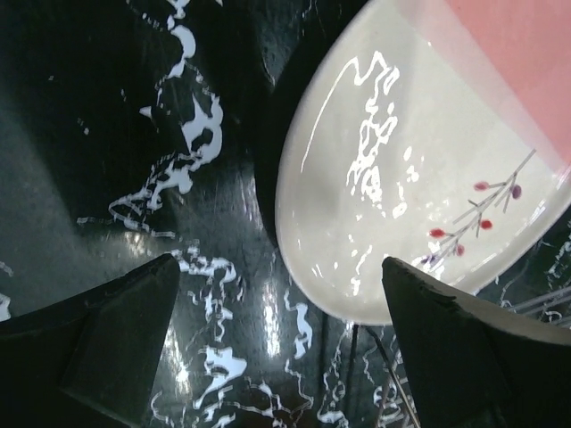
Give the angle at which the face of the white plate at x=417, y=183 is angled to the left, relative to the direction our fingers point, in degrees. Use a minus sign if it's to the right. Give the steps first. Normal (right, down, forward): (0.33, 0.50, -0.80)
Fingers: (0.01, -0.76, 0.66)
Result: -20
